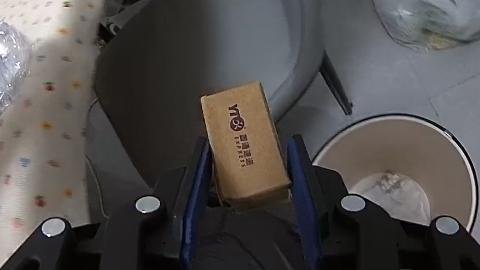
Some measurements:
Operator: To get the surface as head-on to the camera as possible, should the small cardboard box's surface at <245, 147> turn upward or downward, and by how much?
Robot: Turn it 24° downward
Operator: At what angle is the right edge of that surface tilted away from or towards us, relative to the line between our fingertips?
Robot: 7° towards us
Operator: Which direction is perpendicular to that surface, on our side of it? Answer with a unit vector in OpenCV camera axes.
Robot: [-0.14, -0.44, -0.89]
